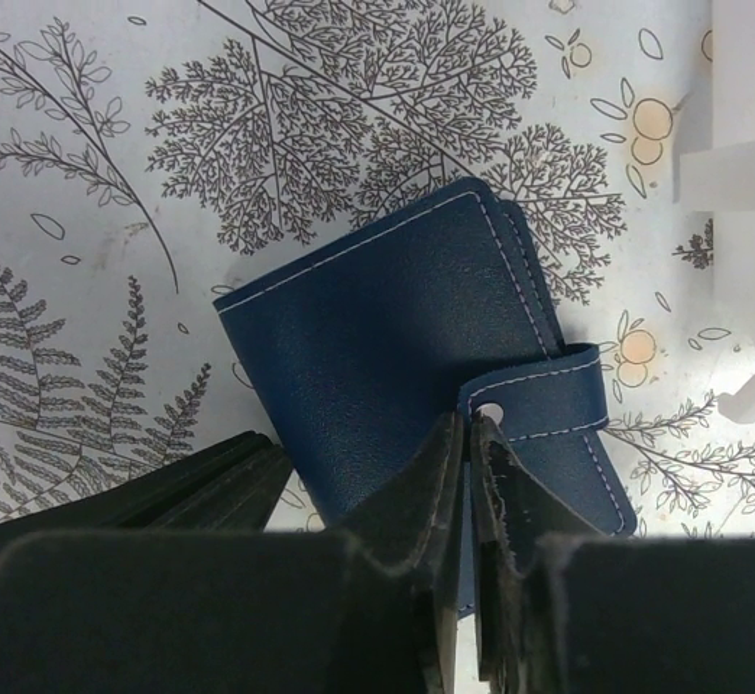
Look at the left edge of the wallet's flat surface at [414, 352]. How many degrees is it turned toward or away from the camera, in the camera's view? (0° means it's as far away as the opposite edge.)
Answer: 4 degrees away.
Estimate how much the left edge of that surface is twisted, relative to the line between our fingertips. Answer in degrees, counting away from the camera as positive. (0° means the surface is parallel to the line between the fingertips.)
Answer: -2
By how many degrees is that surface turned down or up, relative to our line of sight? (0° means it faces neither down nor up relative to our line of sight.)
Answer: 15 degrees down.
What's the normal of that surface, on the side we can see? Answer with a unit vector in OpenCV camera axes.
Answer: [-0.12, 0.24, -0.96]
